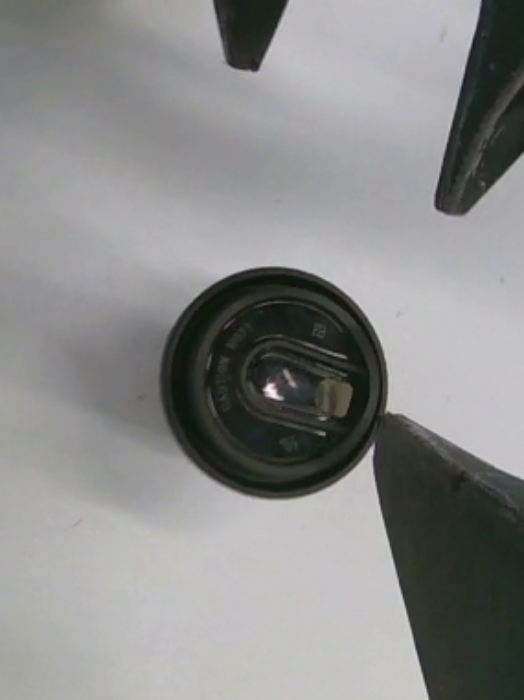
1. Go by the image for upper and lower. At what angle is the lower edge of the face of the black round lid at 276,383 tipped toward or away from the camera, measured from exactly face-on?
Toward by 3 deg.
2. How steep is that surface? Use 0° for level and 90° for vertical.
2 deg.
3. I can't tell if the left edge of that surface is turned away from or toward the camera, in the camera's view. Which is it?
Toward.
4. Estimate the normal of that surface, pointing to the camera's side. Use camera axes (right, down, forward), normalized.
[0.29, -0.10, -0.95]
